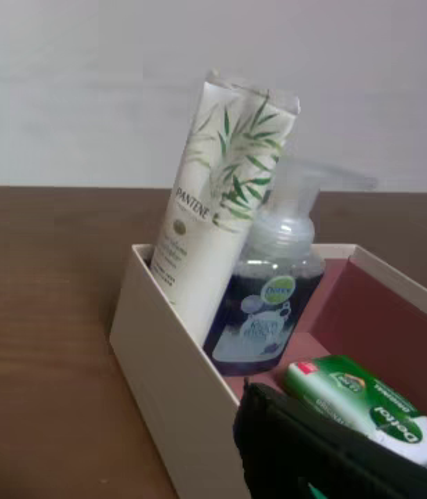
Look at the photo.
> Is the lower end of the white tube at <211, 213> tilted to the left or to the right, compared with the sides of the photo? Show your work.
Ends: lower <169, 333>; upper <257, 79>
Result: Left
